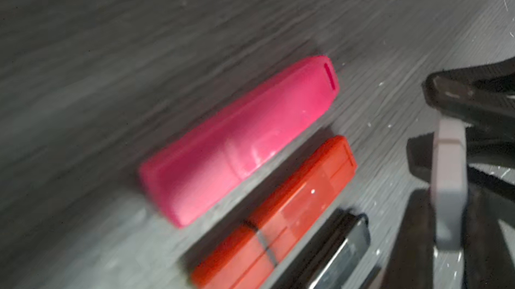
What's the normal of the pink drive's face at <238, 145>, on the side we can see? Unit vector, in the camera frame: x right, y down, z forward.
[0.50, 0.22, -0.84]
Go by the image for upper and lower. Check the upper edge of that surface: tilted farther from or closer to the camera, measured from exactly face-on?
Closer
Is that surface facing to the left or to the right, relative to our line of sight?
Right
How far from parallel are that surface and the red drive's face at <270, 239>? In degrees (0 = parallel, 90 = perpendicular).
1°
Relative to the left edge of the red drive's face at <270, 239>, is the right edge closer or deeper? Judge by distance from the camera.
Deeper
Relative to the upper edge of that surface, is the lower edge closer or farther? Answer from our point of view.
Farther
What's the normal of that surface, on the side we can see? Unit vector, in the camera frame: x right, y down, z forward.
[0.52, 0.21, -0.83]
